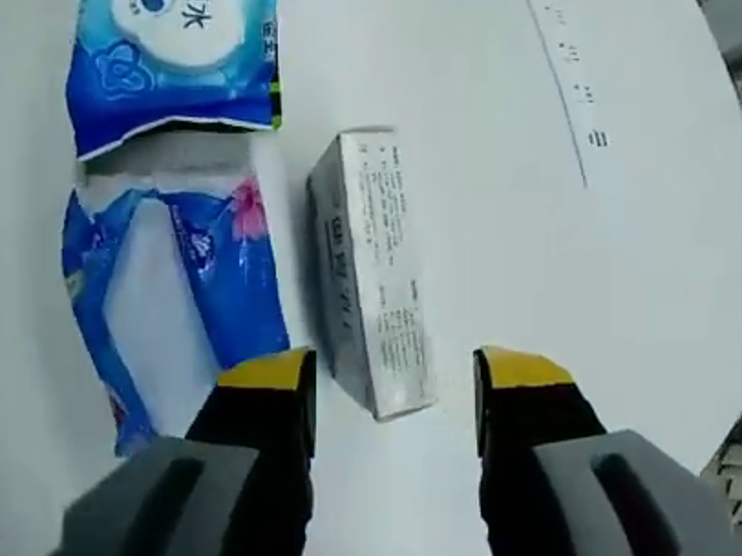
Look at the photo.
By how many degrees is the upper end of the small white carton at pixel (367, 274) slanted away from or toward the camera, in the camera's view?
toward the camera by 2°
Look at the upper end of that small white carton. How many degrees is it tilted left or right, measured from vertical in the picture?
left by 8°
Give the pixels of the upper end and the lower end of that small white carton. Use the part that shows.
(350, 129) and (388, 417)
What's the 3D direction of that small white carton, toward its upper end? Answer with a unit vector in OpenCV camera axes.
(-0.13, -0.99, -0.04)
